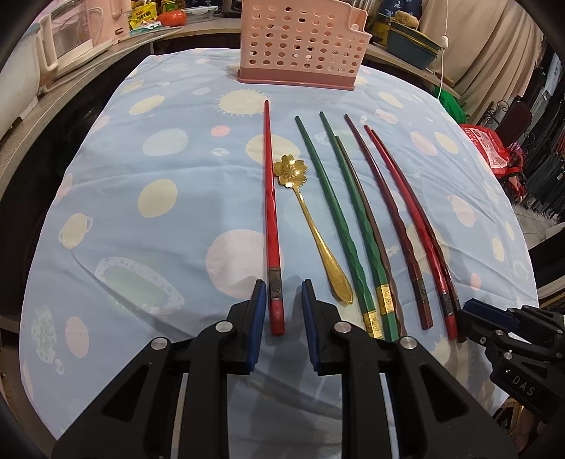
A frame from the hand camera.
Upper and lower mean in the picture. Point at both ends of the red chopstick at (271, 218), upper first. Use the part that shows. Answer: (265, 100) and (278, 336)
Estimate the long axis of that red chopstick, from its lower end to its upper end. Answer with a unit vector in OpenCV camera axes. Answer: (-0.07, -0.88, 0.47)
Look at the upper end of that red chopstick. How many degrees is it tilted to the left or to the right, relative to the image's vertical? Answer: 3 deg left
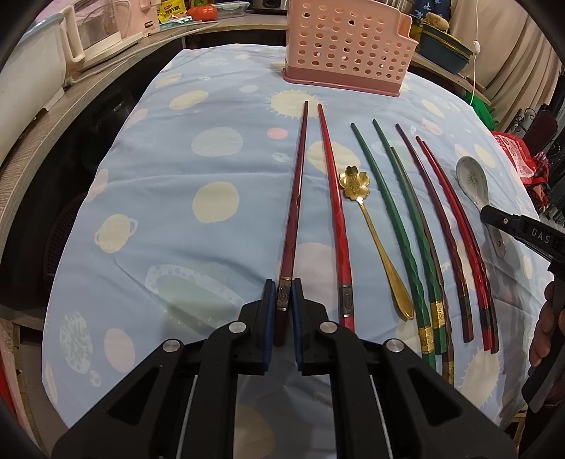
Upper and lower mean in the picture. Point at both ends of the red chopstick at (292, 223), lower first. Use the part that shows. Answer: (276, 346) and (306, 100)
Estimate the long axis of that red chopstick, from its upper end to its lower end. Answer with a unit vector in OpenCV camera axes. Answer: (-0.13, 0.87, -0.47)
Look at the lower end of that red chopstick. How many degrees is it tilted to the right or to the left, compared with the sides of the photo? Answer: 7 deg left
